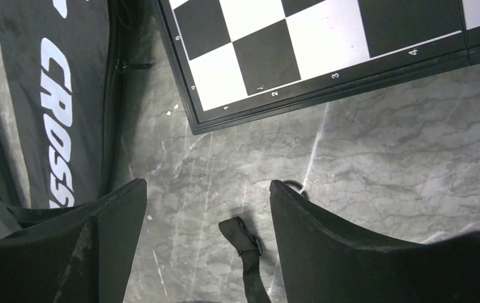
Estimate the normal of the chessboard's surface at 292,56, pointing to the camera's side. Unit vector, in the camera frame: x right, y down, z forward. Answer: [-0.42, 0.31, -0.85]
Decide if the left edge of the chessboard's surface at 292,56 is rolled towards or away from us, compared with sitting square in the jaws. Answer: Away
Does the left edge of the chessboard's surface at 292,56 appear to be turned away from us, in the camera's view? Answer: Yes
